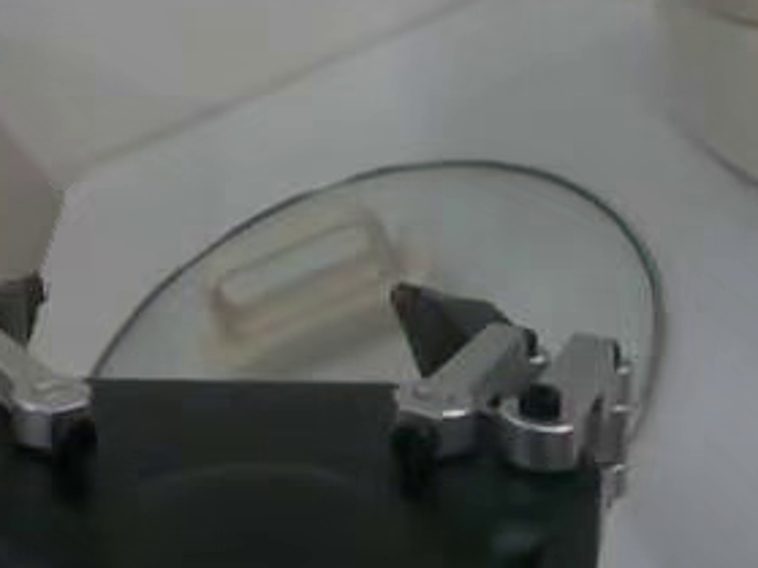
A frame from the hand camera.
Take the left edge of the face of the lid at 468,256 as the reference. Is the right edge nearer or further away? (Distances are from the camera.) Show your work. Normal (right, down, forward): (-0.33, -0.74, -0.59)
Result: Nearer.
